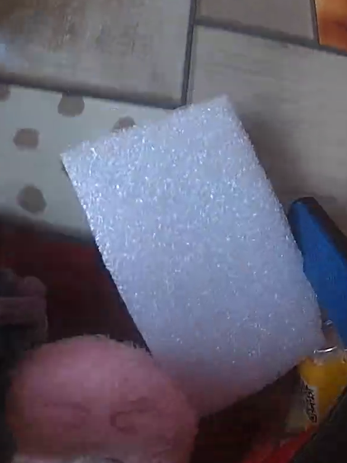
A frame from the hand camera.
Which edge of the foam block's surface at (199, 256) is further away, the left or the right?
the right edge
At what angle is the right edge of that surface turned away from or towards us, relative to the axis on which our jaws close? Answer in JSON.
{"direction": "none", "degrees": 0}
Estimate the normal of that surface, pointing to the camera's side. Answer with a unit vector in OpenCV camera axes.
(0.12, 0.02, -0.99)
